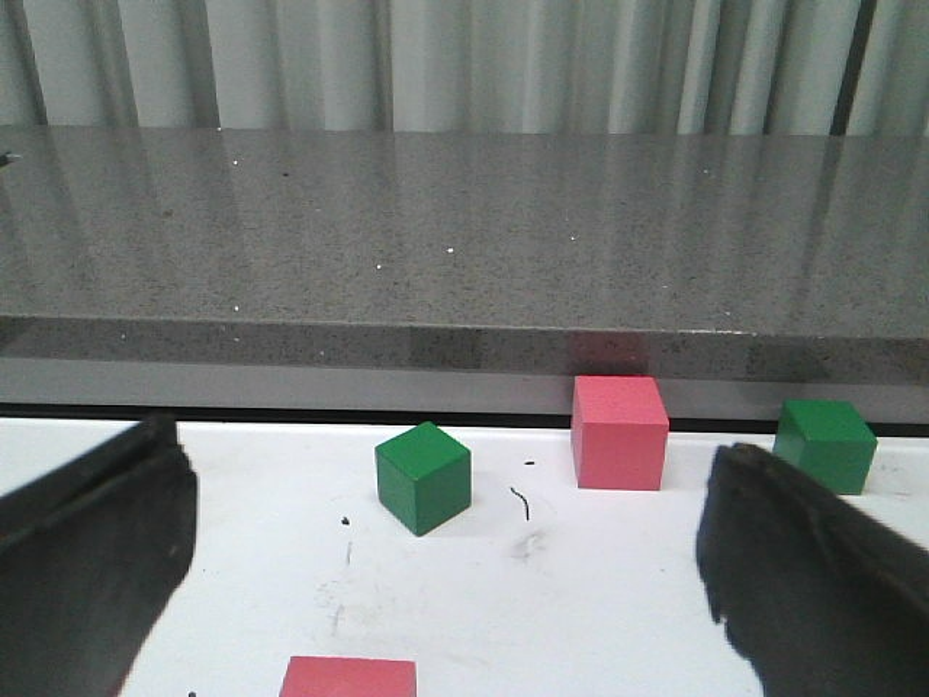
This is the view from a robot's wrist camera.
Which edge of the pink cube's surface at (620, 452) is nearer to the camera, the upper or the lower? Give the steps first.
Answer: Normal (right, down, forward): [-0.07, 0.51, -0.85]
Result: The upper edge
